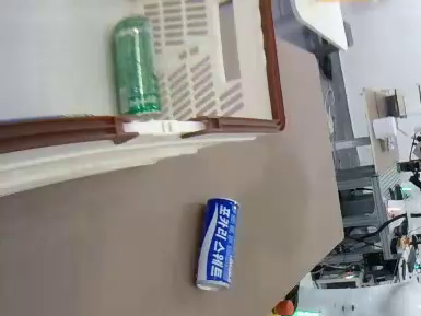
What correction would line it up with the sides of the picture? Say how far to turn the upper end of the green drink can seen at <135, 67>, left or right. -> turn it 7 degrees right
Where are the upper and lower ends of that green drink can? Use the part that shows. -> <129, 16> and <143, 117>
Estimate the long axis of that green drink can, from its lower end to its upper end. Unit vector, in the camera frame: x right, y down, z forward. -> [-0.22, -0.97, 0.05]
